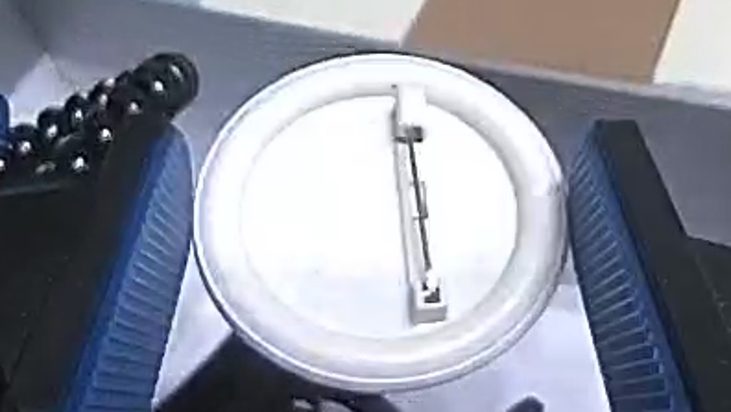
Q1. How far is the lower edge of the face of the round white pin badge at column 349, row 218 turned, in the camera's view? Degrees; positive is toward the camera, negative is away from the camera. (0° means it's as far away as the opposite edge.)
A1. 20

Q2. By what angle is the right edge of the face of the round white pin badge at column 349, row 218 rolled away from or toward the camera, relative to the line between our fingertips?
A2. 0°.

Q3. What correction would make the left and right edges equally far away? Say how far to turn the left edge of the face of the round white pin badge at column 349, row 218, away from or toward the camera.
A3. Turn it toward the camera by 2°.

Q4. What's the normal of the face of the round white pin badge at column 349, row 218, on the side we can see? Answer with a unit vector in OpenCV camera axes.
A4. (-0.02, -0.34, -0.94)

